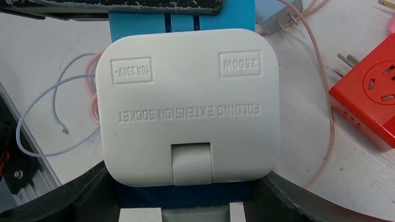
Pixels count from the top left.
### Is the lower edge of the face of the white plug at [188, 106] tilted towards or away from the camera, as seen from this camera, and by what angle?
0 degrees

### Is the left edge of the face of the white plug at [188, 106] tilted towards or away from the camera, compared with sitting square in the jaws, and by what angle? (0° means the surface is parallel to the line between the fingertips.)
0 degrees

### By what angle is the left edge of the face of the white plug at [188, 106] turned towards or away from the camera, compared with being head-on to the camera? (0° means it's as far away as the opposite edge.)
0 degrees

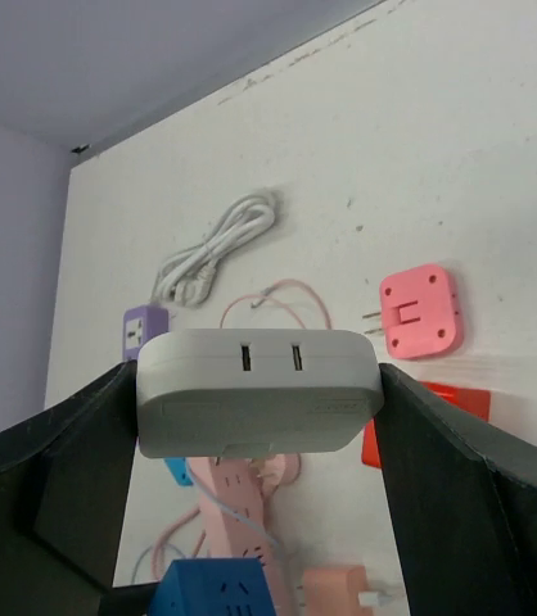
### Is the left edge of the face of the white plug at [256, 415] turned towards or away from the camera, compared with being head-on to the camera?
towards

